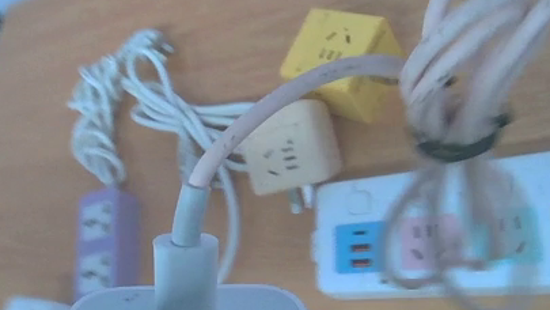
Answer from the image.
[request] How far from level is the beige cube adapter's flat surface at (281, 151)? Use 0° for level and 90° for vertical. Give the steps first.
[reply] Normal (right, down, forward): x=-0.31, y=0.07, z=-0.95
Up: x=-0.42, y=-0.38, z=-0.82
Result: 28°
